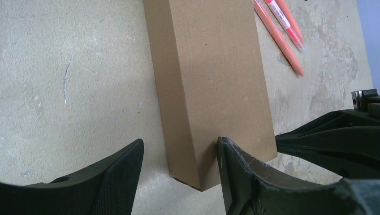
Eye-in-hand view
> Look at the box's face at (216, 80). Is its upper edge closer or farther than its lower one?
Farther
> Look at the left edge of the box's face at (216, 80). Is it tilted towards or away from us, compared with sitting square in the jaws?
Towards
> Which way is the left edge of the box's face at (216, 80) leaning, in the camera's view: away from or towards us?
Towards
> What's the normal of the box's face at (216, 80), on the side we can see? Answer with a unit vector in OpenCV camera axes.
x=0.49, y=-0.07, z=-0.87
